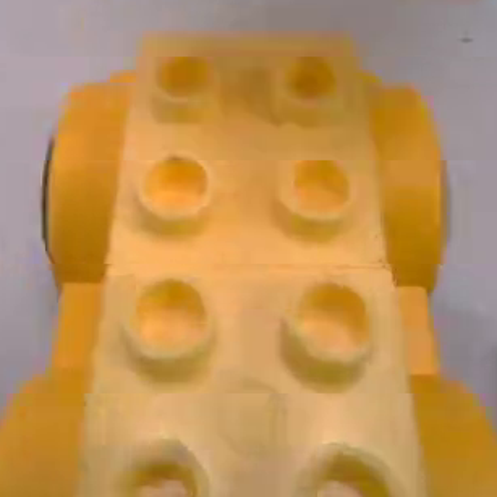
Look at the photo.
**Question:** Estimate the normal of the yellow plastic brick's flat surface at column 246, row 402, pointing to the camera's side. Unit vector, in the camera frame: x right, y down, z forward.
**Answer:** (0.05, -0.48, -0.88)

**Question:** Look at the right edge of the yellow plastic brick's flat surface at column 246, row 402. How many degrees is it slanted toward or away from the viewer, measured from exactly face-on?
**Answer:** away from the viewer by 3 degrees

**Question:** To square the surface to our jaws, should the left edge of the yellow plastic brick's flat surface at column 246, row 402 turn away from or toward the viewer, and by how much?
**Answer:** turn it away from the viewer by 2 degrees

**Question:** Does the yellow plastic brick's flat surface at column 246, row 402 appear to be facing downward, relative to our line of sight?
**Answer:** no

